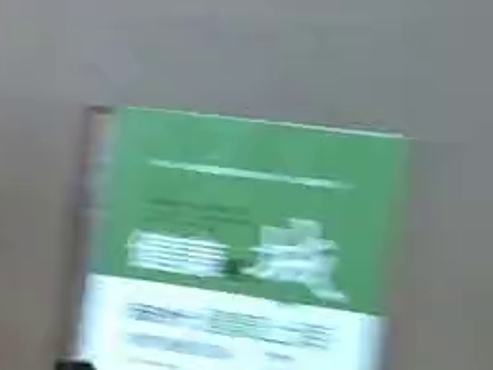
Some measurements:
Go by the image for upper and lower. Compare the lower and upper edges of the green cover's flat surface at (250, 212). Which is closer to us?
upper

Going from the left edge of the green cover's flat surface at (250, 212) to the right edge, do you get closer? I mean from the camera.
no

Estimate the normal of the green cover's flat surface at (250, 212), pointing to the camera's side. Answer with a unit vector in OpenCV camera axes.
[0.26, 0.14, -0.95]

